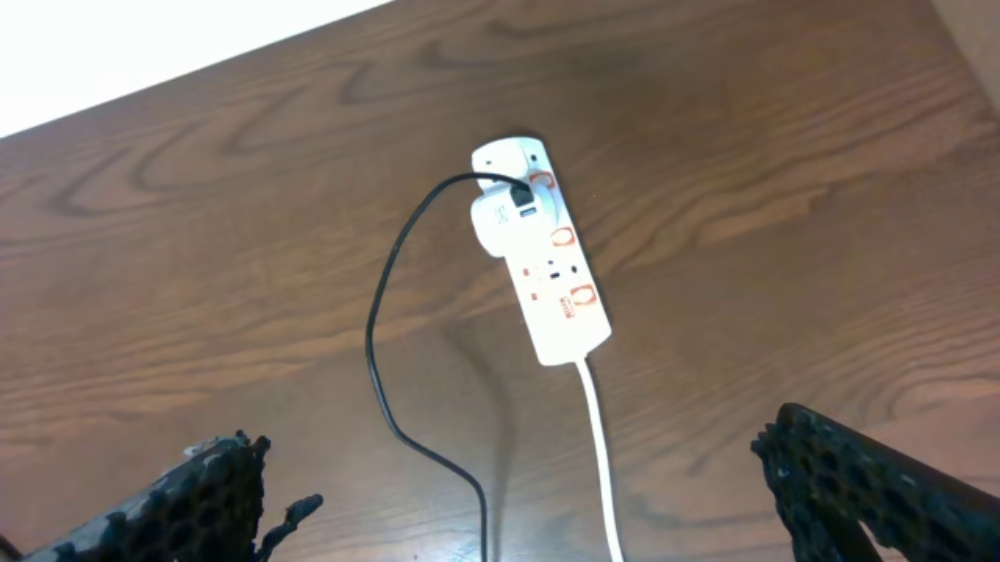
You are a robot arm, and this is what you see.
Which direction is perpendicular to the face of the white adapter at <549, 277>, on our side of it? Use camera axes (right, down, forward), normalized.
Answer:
[-0.10, -0.17, -0.98]
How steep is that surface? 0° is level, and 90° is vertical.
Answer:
2 deg
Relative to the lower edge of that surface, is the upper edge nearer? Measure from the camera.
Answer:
No
